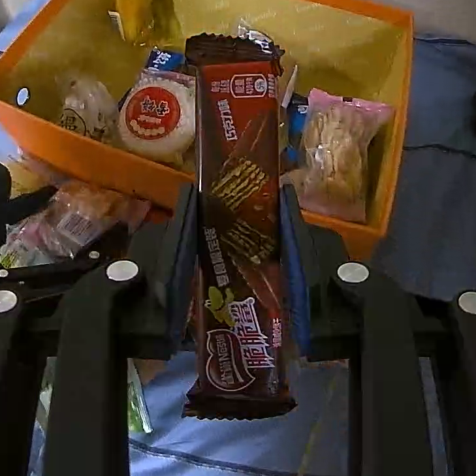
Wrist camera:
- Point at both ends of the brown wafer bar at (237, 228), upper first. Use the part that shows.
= (239, 34) and (236, 419)
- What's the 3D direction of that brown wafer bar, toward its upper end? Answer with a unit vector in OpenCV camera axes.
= (0.01, -1.00, -0.01)
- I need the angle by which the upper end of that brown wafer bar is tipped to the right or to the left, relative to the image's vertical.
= 0°.
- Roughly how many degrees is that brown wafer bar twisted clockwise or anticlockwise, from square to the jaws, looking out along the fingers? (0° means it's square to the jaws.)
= 0°.
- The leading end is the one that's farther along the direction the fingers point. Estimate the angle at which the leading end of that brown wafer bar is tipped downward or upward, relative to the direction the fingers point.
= Upward by 55°.
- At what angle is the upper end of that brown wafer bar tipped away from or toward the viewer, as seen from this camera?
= Away from the viewer by 1°.
